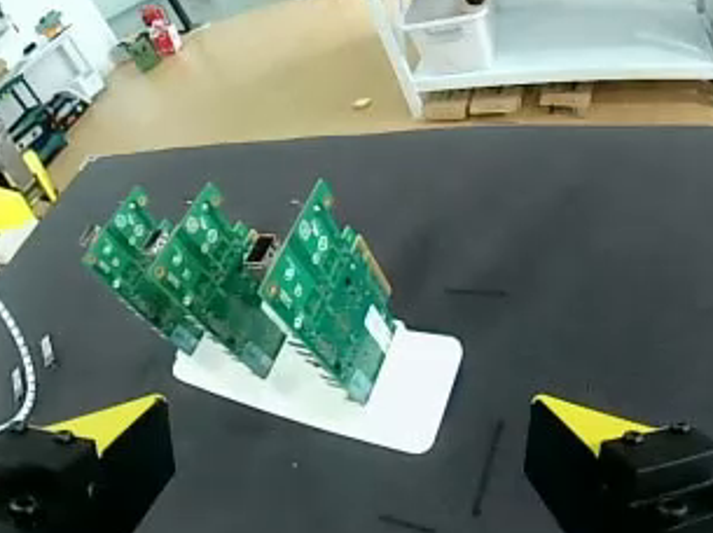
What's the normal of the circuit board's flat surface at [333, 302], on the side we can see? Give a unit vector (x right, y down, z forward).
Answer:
(0.86, 0.08, -0.50)
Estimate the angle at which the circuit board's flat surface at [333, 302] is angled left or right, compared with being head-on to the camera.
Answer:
Right by 57°
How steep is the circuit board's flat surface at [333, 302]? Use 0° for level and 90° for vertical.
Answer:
89°
